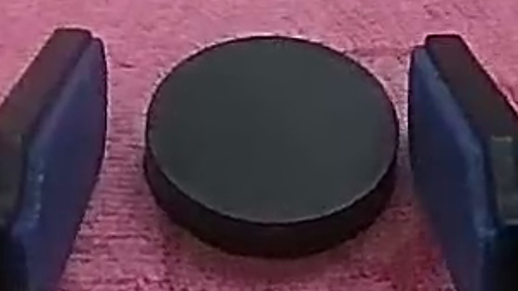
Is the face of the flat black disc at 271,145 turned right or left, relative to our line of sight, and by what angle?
right by 1°
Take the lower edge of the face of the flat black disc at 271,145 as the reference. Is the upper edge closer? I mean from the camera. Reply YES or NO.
NO
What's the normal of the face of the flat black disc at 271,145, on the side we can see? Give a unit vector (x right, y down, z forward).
(0.01, -0.48, -0.87)
